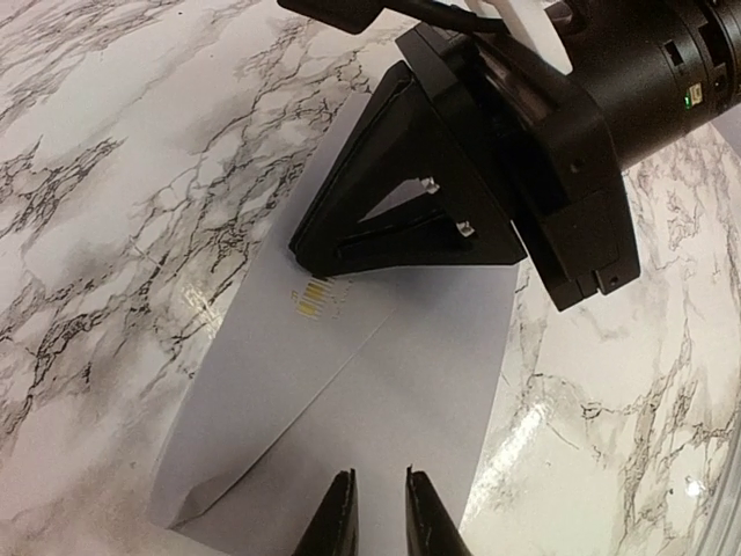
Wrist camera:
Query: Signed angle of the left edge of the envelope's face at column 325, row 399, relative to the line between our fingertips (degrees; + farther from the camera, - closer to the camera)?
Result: -14
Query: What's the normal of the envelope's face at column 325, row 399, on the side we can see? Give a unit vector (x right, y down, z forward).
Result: (0.20, -0.39, -0.90)
